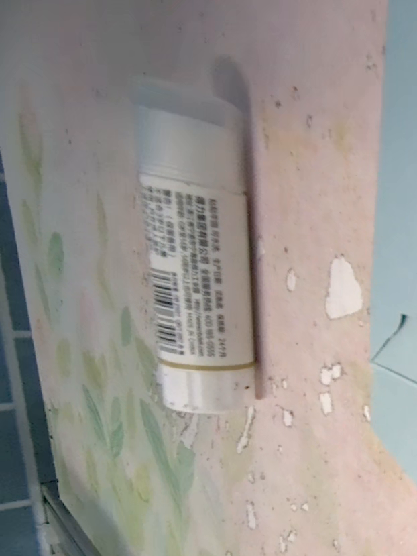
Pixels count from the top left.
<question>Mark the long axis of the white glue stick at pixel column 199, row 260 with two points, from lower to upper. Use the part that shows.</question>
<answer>column 206, row 412 and column 189, row 88</answer>
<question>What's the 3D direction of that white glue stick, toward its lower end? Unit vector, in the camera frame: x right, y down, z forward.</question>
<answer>[-0.05, 0.99, 0.10]</answer>
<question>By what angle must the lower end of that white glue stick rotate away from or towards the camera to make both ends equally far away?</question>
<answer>Turn it 5 deg towards the camera.</answer>
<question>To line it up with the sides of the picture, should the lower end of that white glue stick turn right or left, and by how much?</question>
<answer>Turn it 3 deg left.</answer>
